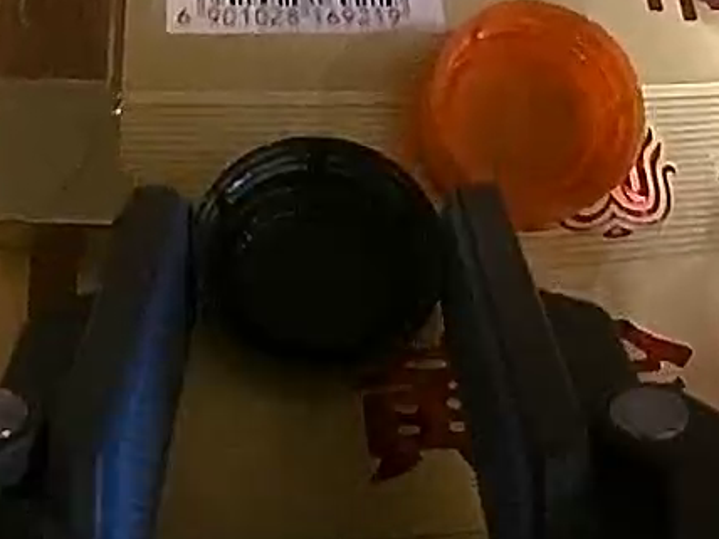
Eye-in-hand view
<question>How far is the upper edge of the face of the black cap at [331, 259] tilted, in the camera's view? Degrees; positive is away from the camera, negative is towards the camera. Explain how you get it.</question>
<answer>Normal (right, down, forward): x=0.05, y=0.06, z=-1.00
Result: -3</answer>
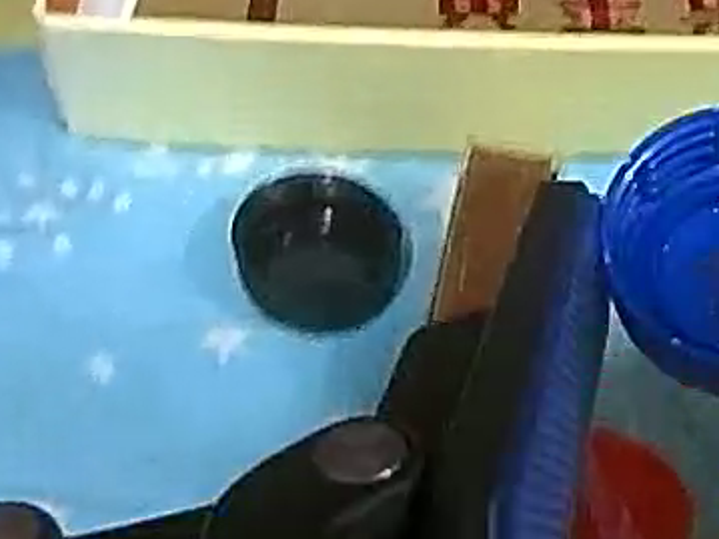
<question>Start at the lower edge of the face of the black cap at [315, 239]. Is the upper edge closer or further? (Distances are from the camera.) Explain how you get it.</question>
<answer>Normal (right, down, forward): x=0.01, y=-0.51, z=-0.86
Result: Further.</answer>
